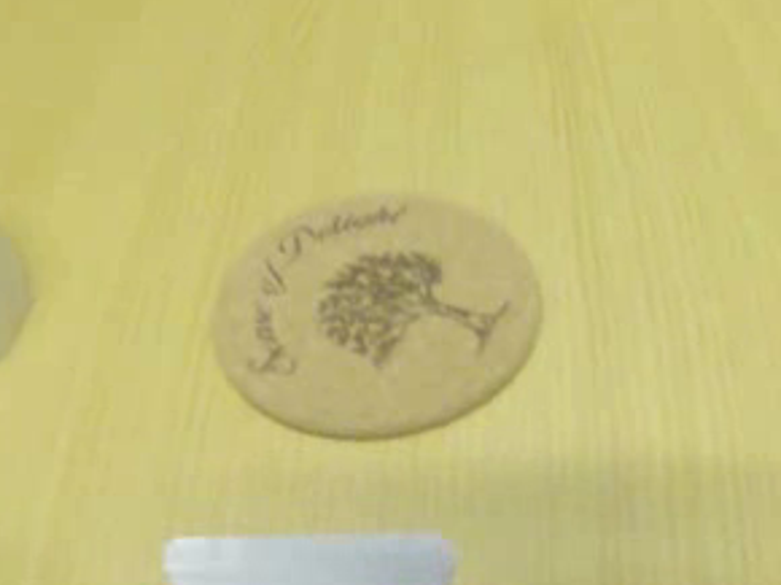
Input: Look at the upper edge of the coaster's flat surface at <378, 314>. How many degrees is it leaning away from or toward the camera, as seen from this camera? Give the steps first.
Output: Normal (right, down, forward): (-0.10, -0.63, -0.77)
Result: away from the camera by 38 degrees
